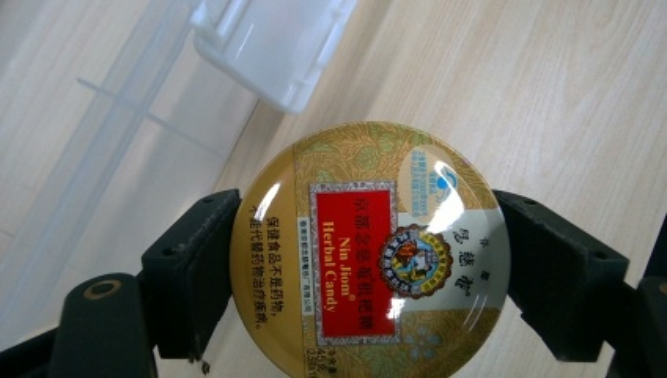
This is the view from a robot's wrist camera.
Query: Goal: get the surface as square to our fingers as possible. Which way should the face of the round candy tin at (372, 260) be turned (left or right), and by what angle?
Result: turn it right by 2°
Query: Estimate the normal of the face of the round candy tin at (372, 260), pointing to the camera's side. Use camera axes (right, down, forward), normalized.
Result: [-0.03, -0.01, -1.00]
